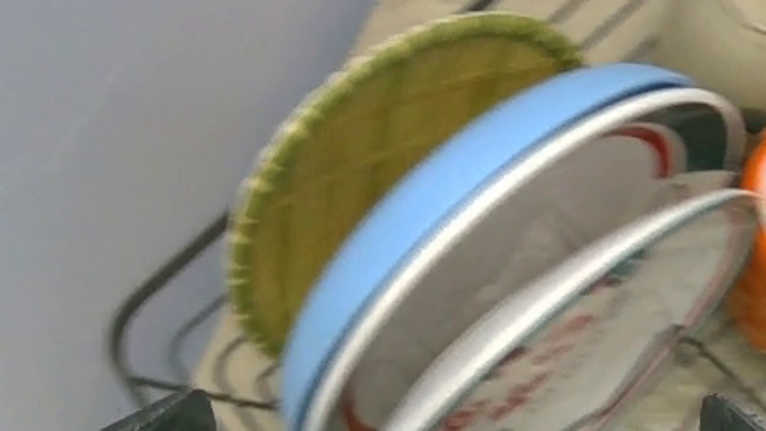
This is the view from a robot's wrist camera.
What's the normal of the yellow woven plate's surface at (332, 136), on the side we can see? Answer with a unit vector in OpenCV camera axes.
[0.58, 0.57, -0.58]
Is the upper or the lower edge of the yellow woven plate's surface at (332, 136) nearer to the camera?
Upper.
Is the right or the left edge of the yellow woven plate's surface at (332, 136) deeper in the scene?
Right.
